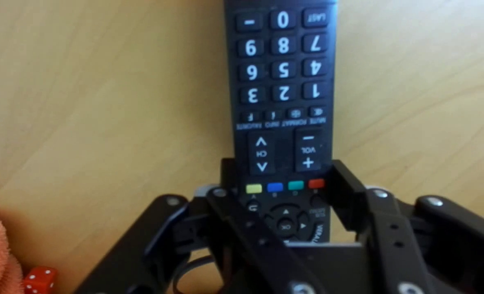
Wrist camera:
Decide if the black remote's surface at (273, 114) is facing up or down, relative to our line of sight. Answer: Down
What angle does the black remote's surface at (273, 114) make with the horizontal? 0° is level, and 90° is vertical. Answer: 5°
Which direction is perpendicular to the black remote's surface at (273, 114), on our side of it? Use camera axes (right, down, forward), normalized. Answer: x=0.04, y=0.29, z=-0.96
